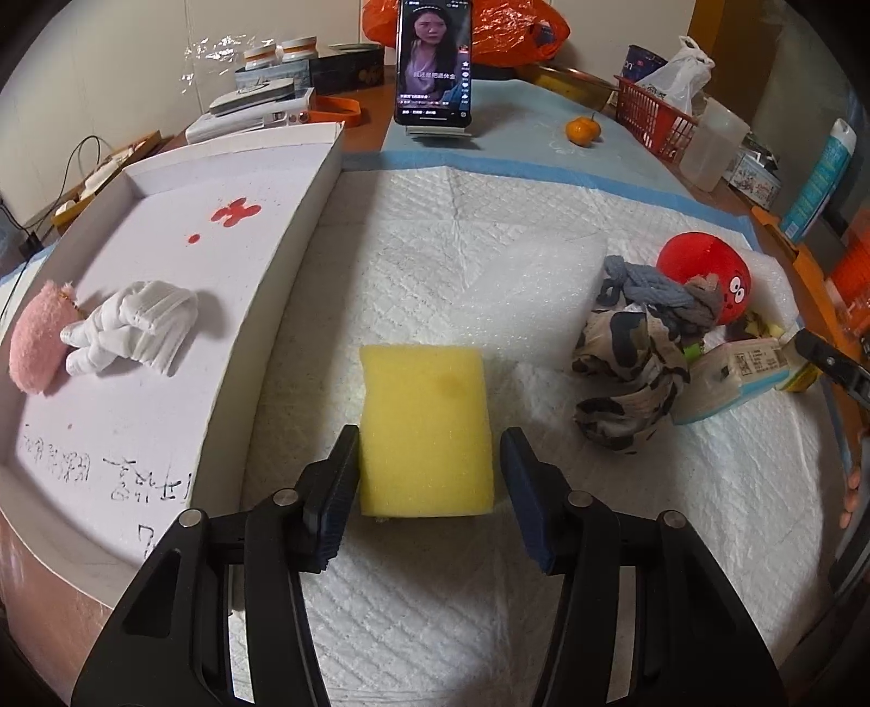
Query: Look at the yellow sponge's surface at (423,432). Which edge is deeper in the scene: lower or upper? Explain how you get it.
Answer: Normal (right, down, forward): (0.07, -0.41, -0.91)
Result: The upper edge.
